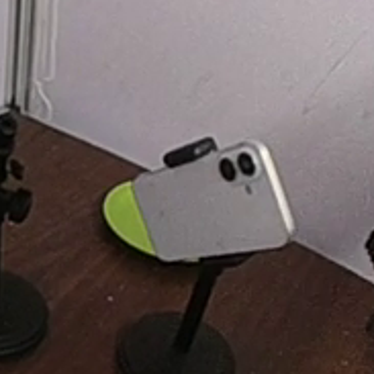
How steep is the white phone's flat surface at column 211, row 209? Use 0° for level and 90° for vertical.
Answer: 85°.
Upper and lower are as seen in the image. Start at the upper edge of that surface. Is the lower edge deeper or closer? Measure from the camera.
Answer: Deeper.
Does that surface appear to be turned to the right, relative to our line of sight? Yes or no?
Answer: No.
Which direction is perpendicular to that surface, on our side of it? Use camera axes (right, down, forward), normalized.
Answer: x=-0.67, y=0.34, z=-0.66
